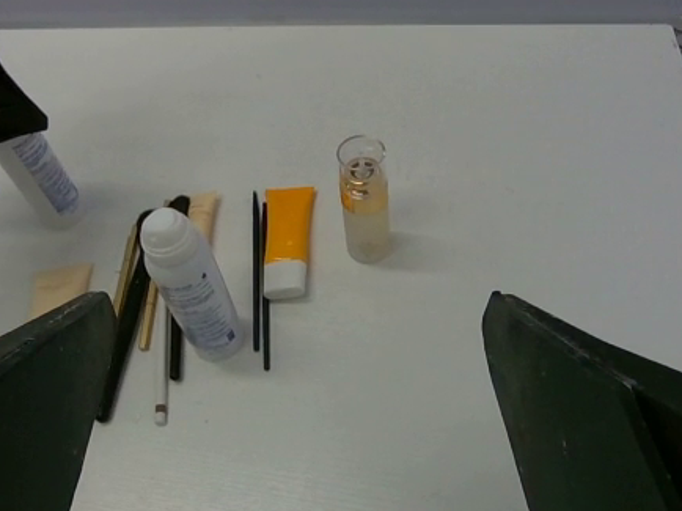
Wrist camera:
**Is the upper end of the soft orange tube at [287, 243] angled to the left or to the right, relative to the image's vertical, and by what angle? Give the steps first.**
Ends: upper [291, 185]; lower [284, 300]
Result: 3 deg to the right

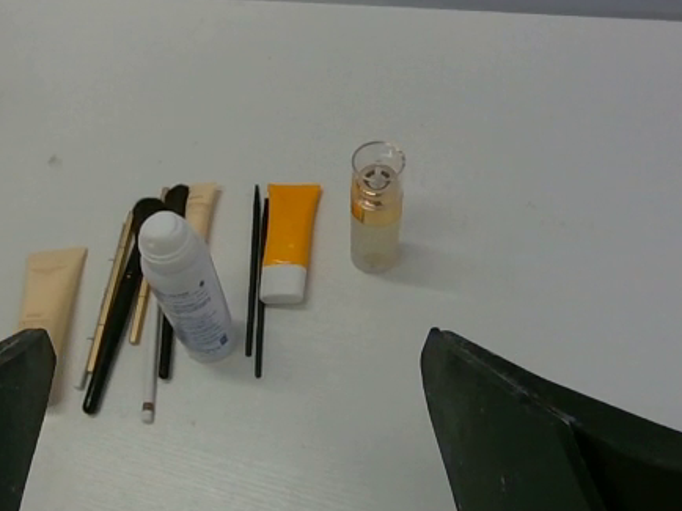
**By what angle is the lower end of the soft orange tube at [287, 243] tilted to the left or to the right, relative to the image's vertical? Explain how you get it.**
Ends: lower [281, 305]; upper [294, 181]
Result: 6 deg to the left

